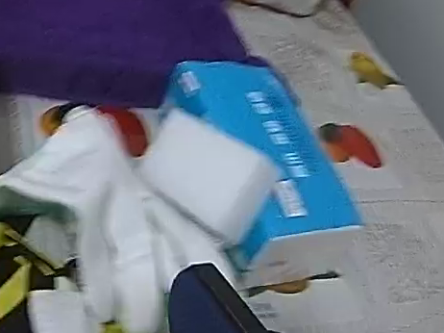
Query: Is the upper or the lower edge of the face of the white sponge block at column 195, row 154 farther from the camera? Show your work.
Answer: Normal (right, down, forward): [-0.31, -0.47, -0.83]
Result: The upper edge
